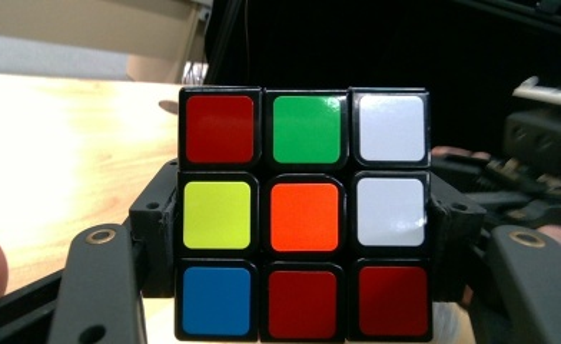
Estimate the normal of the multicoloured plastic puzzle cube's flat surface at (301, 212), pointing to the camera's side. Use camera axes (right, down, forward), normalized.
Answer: [0.00, -0.05, -1.00]
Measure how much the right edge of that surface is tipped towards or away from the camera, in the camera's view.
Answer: away from the camera by 4 degrees
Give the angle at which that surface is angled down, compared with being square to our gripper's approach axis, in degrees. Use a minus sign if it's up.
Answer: -20
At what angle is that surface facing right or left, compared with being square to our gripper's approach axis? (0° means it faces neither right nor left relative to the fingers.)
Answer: left by 4 degrees
